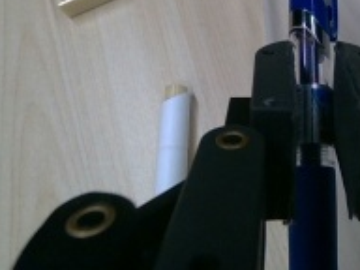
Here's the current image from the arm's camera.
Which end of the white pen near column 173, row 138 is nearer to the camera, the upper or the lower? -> The lower end.
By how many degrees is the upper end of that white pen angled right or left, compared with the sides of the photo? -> Right by 6 degrees.
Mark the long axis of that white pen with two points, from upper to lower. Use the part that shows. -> column 178, row 85 and column 167, row 194
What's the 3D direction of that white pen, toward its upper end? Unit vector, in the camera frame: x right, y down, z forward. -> [0.07, -0.98, 0.18]
